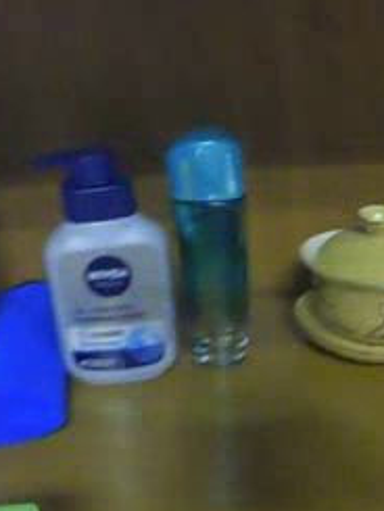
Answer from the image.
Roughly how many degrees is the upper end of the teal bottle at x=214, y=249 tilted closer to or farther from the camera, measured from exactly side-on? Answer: 26° closer
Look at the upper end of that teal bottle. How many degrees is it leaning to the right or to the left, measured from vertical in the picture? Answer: 5° left
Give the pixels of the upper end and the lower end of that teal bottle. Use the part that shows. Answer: x=199, y=130 and x=222, y=368
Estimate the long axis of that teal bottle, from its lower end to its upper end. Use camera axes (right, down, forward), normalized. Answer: x=-0.07, y=-0.90, z=-0.43
